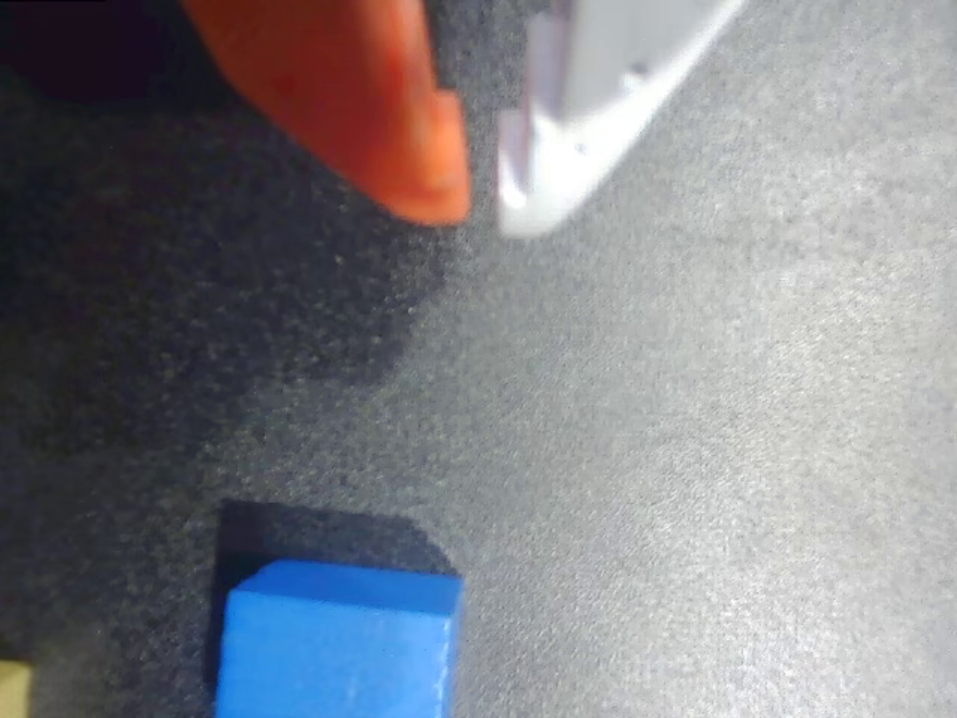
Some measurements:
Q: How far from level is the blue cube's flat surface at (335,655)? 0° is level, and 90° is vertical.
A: 5 deg
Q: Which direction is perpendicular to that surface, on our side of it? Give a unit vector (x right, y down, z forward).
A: x=-0.01, y=-0.18, z=-0.98
